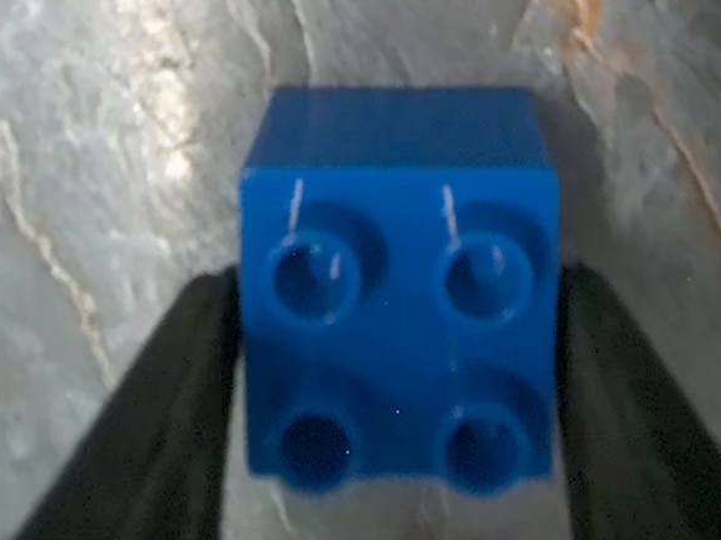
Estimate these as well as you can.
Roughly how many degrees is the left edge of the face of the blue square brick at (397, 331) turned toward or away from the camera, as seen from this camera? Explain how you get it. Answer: Normal (right, down, forward): (-0.06, 0.48, -0.88)
Result: 1 degree away.
